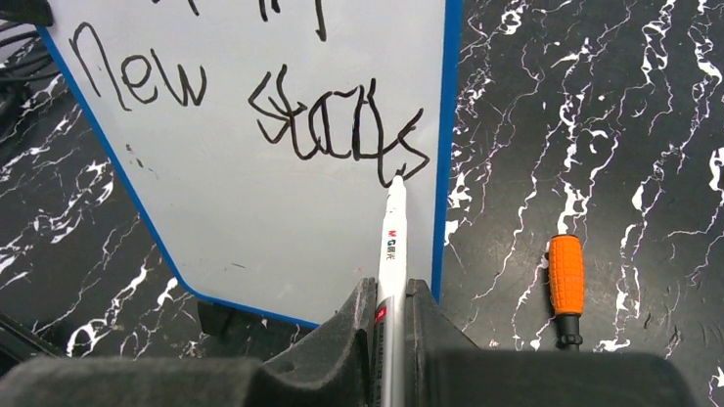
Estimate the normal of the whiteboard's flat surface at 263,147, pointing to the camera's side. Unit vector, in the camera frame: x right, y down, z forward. x=-0.36, y=0.61, z=-0.70
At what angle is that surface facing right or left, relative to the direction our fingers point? left by 17°
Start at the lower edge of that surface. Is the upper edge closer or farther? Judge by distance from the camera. closer
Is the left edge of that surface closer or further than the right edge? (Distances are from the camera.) further
